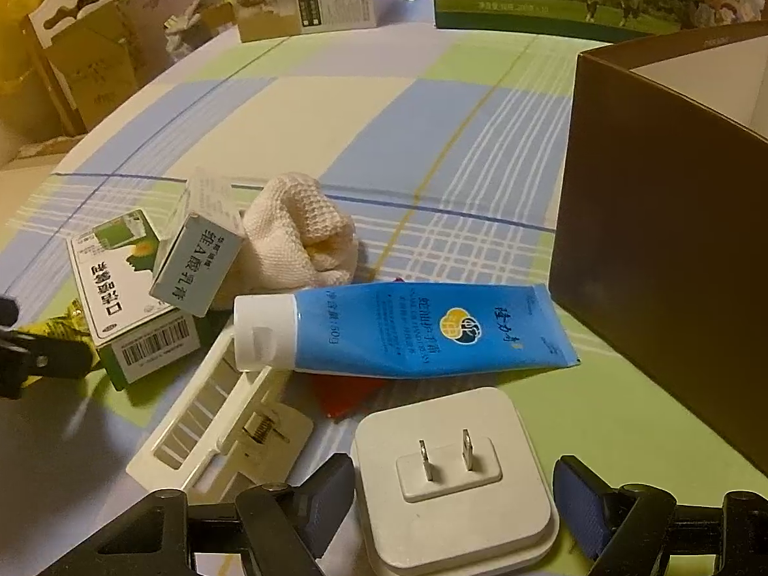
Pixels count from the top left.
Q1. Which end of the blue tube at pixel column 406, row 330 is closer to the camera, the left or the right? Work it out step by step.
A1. Ends: right column 578, row 328; left column 234, row 333
Axis, left to right (right, down, forward): (0.93, 0.02, 0.37)
Result: The left end

